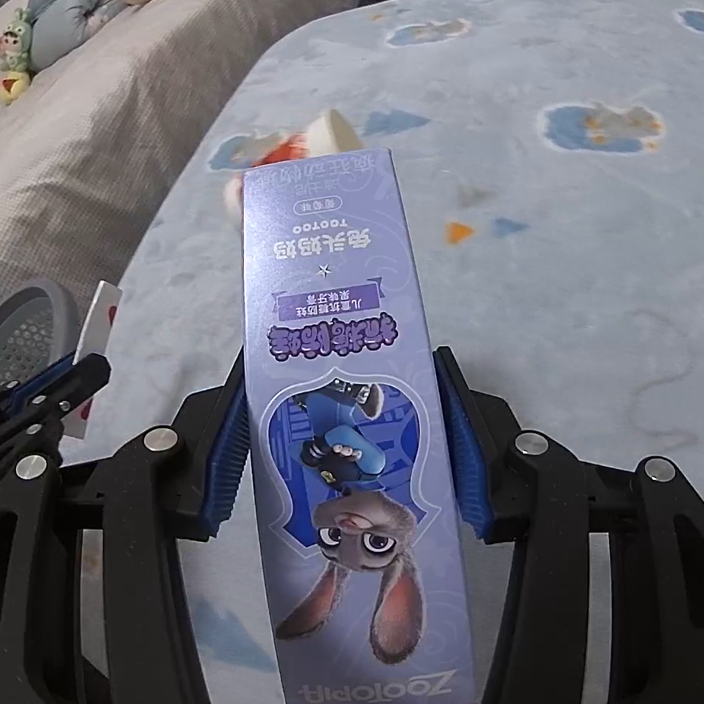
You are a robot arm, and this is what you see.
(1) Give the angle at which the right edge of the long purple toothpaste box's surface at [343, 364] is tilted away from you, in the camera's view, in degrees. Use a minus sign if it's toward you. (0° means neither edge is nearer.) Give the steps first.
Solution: Normal (right, down, forward): [-0.08, -0.25, -0.97]
Result: -6
